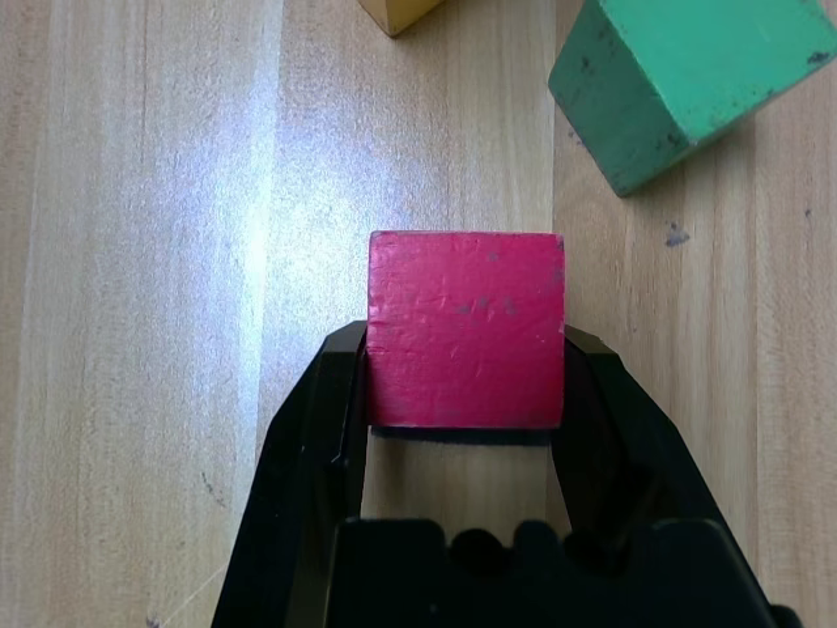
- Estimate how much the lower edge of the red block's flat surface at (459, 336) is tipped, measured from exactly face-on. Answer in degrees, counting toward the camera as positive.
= 0
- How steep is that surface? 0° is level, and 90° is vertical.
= 1°.
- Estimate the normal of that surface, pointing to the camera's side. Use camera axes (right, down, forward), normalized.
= x=-0.04, y=-0.05, z=-1.00
